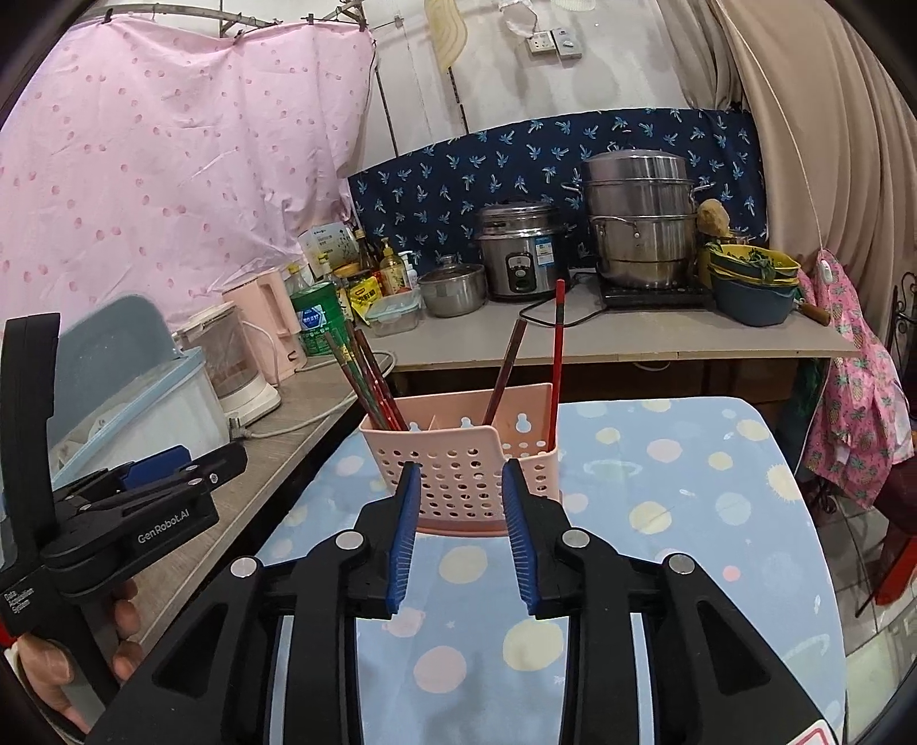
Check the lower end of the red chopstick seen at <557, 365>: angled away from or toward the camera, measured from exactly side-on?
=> away
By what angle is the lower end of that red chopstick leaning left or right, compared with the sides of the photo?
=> left by 3 degrees
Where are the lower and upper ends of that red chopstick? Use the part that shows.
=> <550, 451> and <560, 279>
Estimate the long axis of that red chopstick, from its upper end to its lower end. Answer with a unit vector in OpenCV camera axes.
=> (0.01, 0.97, 0.23)
